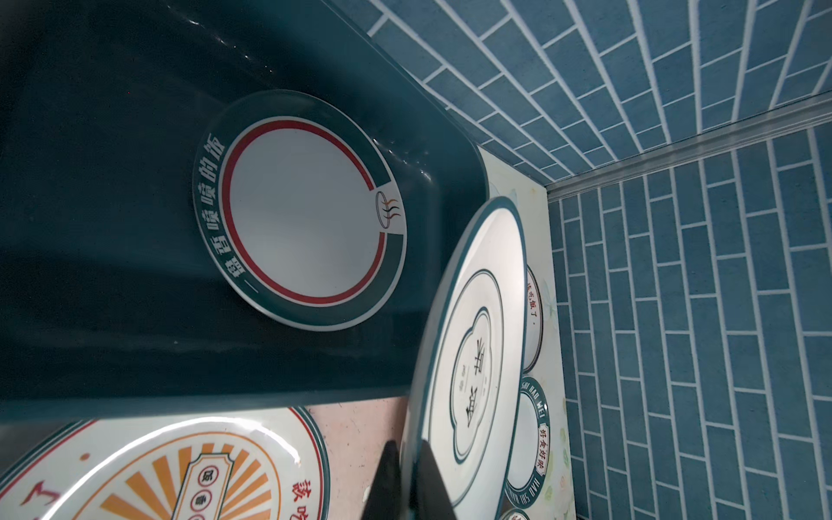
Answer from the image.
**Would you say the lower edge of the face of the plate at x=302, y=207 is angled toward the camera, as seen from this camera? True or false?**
true

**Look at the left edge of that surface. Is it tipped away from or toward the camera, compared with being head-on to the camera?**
toward

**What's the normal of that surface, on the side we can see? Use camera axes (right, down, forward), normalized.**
[0.73, -0.15, -0.66]

